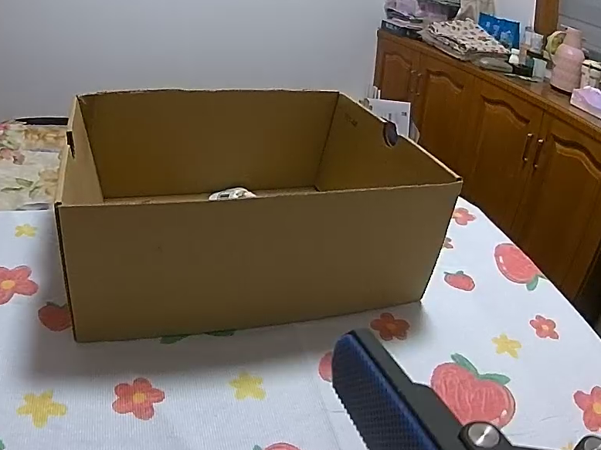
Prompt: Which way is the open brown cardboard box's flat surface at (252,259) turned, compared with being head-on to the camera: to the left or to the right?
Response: right

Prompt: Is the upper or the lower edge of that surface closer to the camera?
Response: upper

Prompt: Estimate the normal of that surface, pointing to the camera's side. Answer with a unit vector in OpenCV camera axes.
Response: [0.35, 0.57, -0.74]

